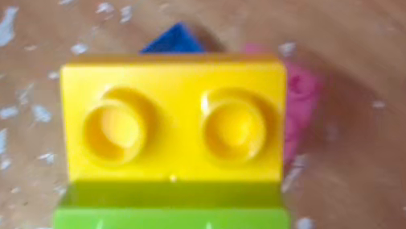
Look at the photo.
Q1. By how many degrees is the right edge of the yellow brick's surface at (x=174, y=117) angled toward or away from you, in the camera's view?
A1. 4° toward me

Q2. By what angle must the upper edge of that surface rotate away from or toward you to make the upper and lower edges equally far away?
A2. turn it 9° away from me

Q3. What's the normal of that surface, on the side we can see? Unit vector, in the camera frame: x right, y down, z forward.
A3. (-0.02, 0.15, -0.99)

